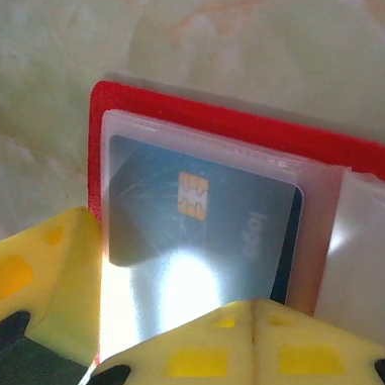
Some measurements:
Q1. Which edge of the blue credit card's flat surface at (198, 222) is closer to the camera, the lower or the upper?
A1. upper

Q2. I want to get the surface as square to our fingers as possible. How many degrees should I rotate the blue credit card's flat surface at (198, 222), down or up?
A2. turn it down by 11°

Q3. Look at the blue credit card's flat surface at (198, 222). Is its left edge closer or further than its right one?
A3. further

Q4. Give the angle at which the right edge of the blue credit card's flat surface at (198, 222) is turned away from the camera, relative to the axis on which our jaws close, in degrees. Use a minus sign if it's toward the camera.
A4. -26

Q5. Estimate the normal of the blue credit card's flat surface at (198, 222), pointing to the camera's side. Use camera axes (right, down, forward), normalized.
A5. (-0.55, 0.29, -0.78)

